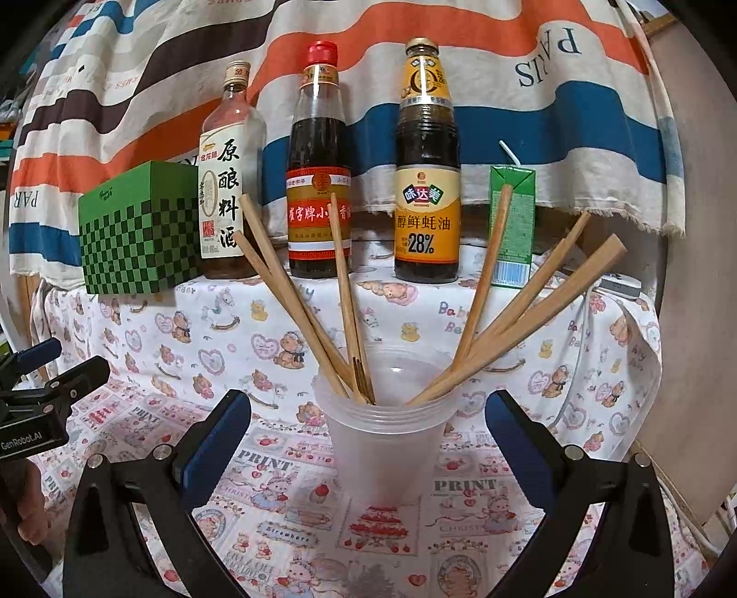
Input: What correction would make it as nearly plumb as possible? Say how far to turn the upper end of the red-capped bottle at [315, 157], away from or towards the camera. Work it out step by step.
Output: Ends: upper [326, 41]; lower [312, 278]
Axis, lower to upper (right, down, forward): x=0.03, y=-0.98, z=-0.18
Up: x=0.01, y=-0.97, z=-0.24
Result: Turn it towards the camera by 3°.
